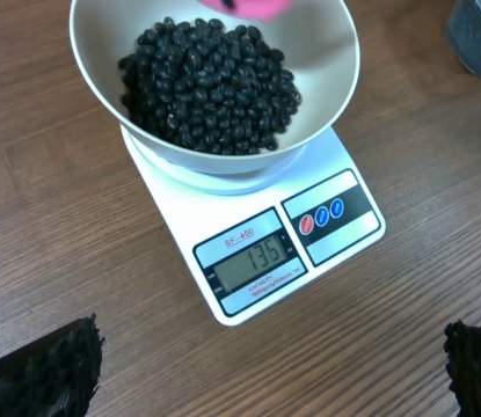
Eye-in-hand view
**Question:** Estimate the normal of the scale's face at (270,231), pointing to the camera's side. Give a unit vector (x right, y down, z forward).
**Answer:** x=0.15, y=-0.20, z=-0.97

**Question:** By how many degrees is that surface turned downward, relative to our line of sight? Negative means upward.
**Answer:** -8

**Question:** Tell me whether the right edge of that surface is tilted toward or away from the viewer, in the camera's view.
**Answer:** away from the viewer

